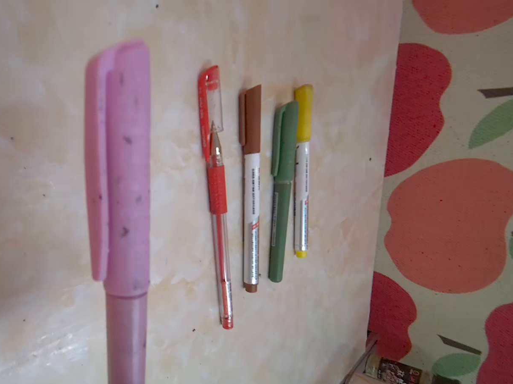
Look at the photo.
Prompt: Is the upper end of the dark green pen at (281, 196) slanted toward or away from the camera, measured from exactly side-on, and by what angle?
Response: 5 deg toward

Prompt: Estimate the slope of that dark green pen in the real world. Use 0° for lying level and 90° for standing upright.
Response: 1 deg

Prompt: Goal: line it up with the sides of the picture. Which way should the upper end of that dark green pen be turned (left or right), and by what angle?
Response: turn it 4 deg left

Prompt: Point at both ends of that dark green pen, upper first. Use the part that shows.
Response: (287, 102) and (275, 282)

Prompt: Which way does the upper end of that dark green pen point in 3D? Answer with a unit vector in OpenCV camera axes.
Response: x=0.01, y=-1.00, z=-0.06

